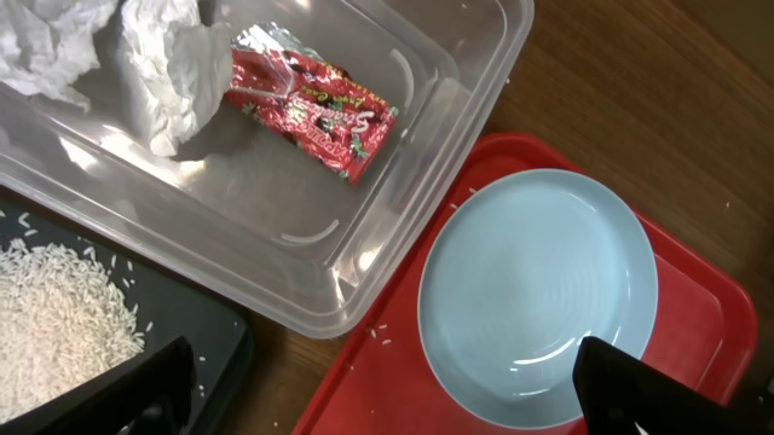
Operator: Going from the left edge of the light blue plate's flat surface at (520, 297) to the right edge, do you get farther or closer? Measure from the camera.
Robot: farther
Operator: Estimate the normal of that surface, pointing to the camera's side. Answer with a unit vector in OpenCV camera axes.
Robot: x=0.18, y=0.05, z=-0.98
